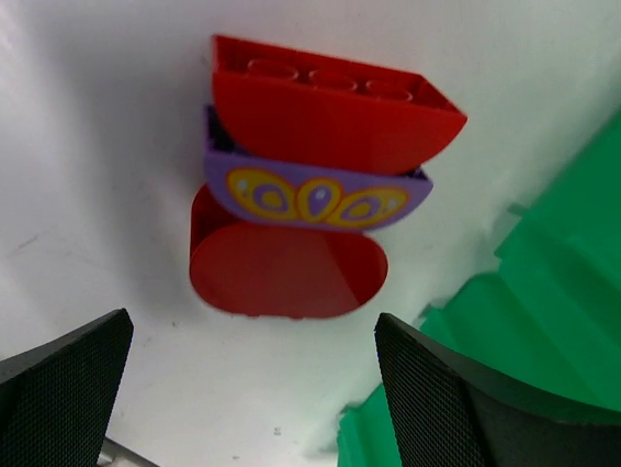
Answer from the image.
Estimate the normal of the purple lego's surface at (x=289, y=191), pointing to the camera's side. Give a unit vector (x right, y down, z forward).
(0.16, 0.64, -0.75)
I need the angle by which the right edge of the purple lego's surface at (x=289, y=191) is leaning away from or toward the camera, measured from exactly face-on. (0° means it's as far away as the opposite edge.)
away by 9°
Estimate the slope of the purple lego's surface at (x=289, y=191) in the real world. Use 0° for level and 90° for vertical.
3°
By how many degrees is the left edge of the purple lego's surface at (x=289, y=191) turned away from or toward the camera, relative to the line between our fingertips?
toward by 6°
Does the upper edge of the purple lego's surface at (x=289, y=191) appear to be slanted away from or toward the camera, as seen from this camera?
toward
